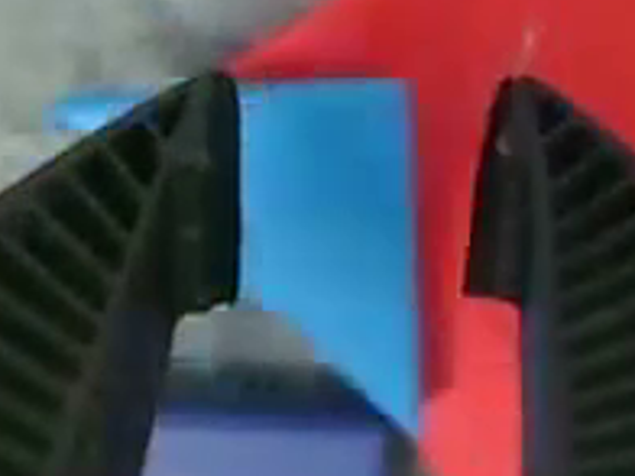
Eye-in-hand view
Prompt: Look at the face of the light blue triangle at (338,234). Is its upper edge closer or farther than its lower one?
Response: Closer

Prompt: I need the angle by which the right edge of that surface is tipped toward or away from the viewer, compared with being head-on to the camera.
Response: 2 degrees toward

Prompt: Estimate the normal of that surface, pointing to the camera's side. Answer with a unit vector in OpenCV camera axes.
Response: (-0.04, 0.22, -0.97)

